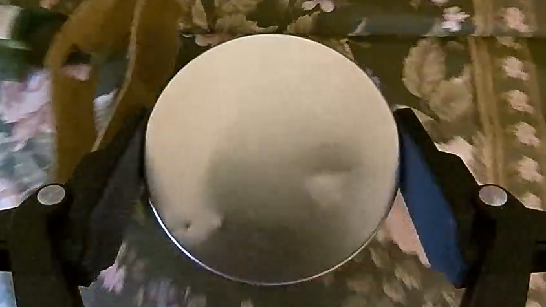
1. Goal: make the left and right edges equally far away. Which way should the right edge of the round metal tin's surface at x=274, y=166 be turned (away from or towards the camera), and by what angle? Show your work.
Normal (right, down, forward): (0.03, -0.13, -0.99)
Result: turn it 2 deg towards the camera
